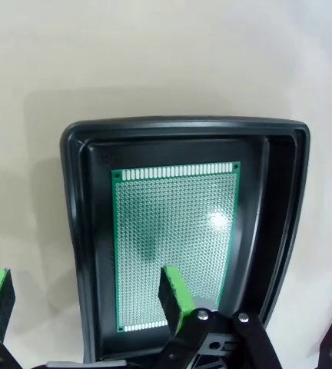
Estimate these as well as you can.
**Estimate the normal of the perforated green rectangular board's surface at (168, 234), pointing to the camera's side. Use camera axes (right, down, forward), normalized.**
(0.33, 0.28, -0.90)

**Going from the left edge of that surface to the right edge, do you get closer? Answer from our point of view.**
no

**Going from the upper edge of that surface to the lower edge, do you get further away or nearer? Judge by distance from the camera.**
further away

